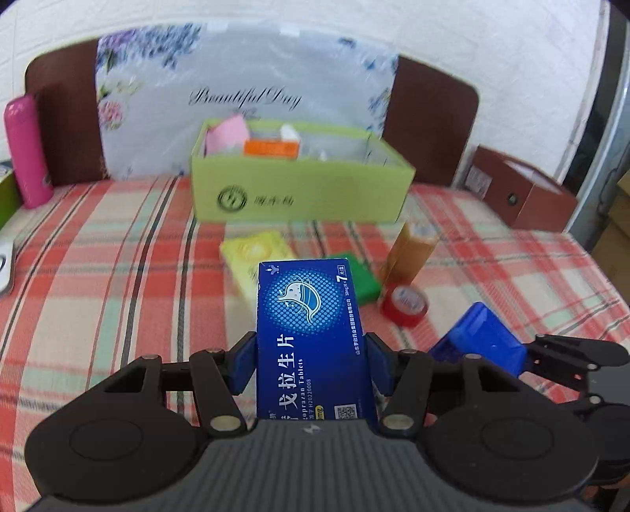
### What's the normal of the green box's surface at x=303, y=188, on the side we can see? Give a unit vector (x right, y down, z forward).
x=0.21, y=0.69, z=-0.69

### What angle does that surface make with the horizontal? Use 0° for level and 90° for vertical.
88°.

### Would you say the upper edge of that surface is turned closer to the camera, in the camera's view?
Yes.

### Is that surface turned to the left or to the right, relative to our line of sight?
Right.

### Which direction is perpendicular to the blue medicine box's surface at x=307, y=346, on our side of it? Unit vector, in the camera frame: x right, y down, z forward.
x=0.04, y=-0.63, z=-0.78

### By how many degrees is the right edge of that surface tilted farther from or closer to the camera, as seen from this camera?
Farther by 1°.

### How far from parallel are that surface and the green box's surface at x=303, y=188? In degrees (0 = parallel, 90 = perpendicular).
84°.

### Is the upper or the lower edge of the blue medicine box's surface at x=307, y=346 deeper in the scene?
Upper.

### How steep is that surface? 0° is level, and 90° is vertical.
12°.

